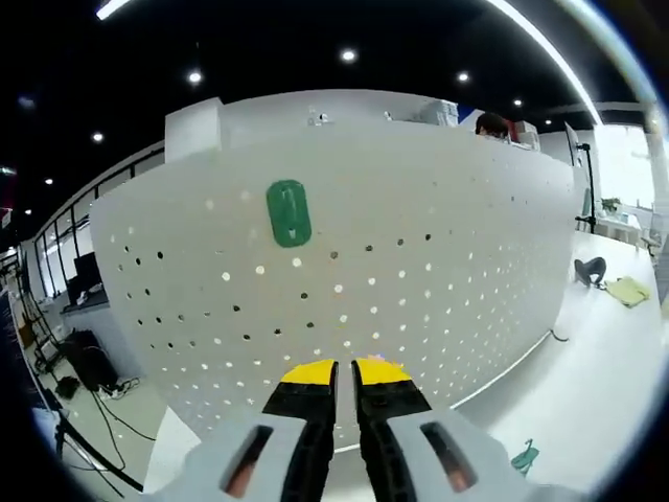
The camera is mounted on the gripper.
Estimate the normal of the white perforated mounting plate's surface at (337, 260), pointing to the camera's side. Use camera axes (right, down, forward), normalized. [0.20, 0.21, -0.96]
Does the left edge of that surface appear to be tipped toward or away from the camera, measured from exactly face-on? Toward
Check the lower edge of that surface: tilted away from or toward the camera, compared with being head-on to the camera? Away
